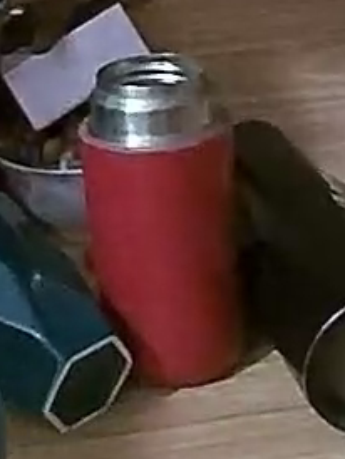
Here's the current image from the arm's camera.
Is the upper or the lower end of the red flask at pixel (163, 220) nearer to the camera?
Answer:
upper
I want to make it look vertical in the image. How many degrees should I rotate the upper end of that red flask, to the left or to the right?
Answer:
turn it right by 10°
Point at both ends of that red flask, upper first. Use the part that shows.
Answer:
(137, 53) and (193, 386)
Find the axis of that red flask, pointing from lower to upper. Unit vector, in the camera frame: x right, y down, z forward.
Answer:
x=-0.15, y=-0.92, z=-0.36
